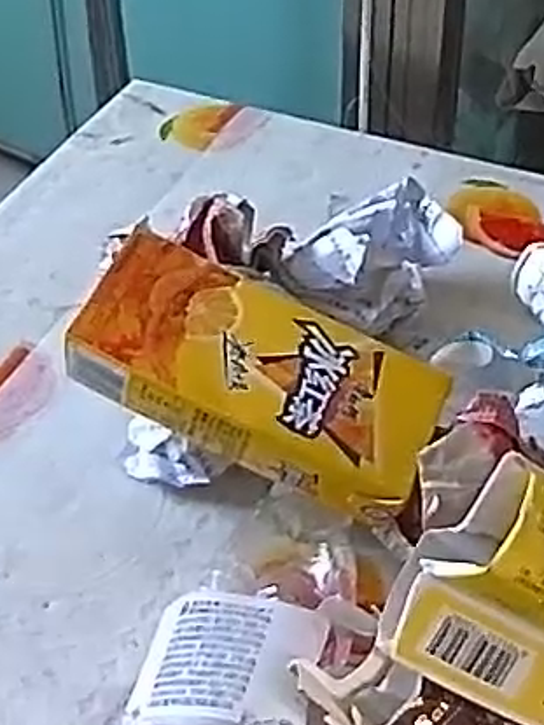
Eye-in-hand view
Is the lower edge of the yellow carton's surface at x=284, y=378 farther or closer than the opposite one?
Closer.
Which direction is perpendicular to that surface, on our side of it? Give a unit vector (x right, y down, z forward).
x=0.16, y=-0.43, z=-0.89
